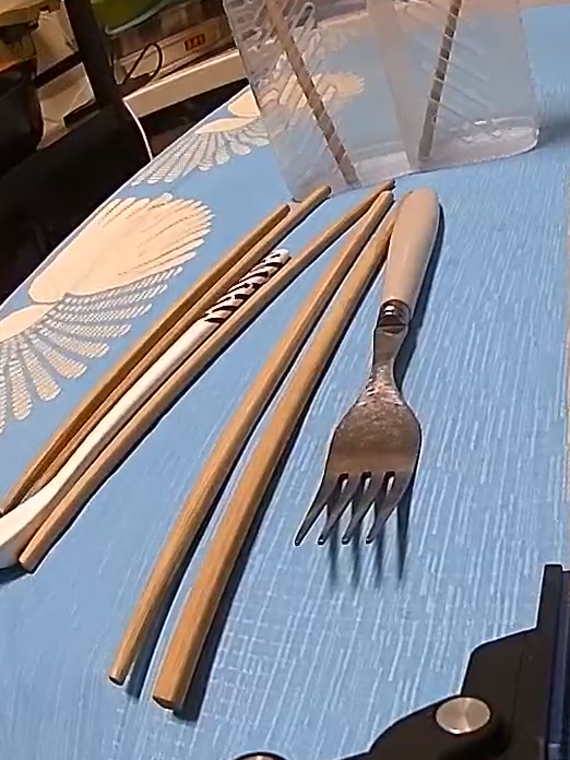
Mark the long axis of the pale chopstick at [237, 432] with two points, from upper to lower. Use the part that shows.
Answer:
[389, 196] and [118, 684]
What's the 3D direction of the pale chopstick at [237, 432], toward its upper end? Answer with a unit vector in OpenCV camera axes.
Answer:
(0.37, -0.64, 0.68)
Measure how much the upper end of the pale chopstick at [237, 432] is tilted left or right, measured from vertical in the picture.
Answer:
29° right.
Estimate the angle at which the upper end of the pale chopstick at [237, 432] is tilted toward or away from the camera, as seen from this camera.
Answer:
45° away from the camera.
